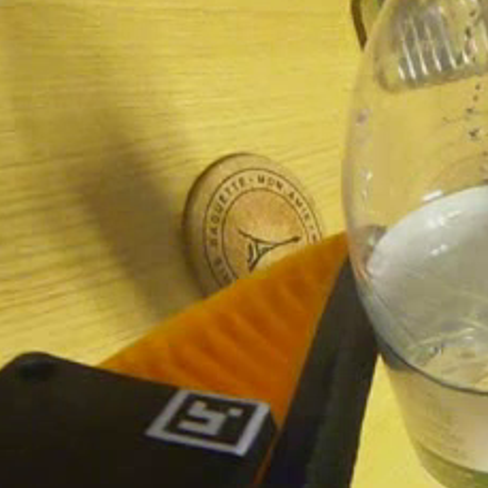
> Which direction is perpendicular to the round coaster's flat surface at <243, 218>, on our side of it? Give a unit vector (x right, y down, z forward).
(0.65, -0.28, -0.70)
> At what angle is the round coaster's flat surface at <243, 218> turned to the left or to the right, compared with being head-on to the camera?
44 degrees right
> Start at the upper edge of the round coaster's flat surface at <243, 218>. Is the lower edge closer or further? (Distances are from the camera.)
closer
